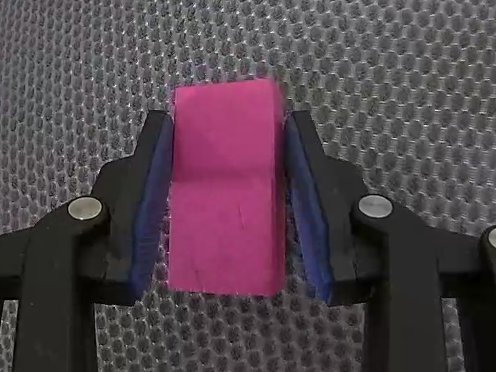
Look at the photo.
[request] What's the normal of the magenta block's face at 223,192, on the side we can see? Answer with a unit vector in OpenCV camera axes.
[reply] x=-0.14, y=-0.10, z=-0.99
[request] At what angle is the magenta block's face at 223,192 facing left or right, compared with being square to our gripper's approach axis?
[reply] 14° left
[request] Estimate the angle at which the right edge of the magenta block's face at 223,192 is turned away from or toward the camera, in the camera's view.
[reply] 11° toward
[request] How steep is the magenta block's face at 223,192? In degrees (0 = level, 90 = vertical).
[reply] 7°
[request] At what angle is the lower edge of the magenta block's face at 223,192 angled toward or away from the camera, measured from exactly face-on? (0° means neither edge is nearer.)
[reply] 5° toward
